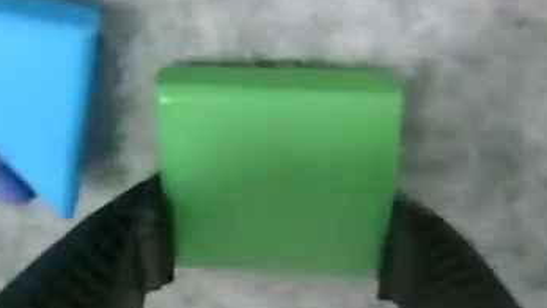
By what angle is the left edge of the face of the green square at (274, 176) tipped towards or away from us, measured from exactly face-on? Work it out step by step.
Normal (right, down, forward): (-0.07, 0.59, -0.80)
Result: 5 deg away from us.
